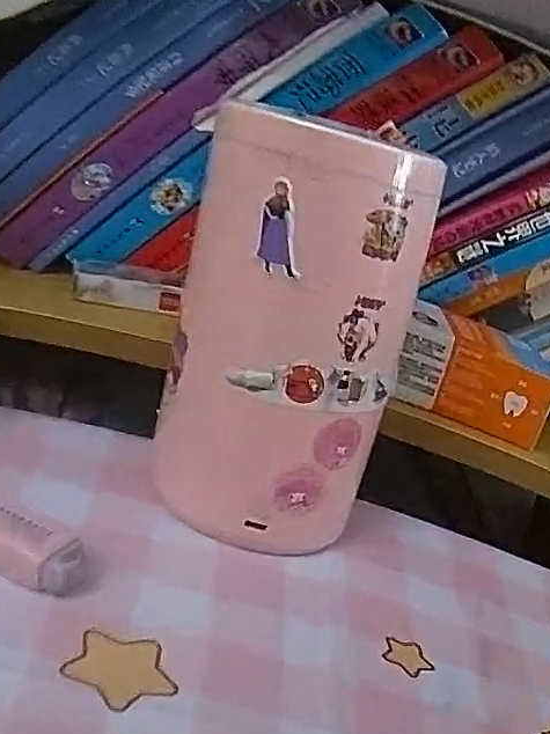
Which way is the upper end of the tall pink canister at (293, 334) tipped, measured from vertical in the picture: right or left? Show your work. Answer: Ends: upper (337, 124); lower (237, 545)
Result: right
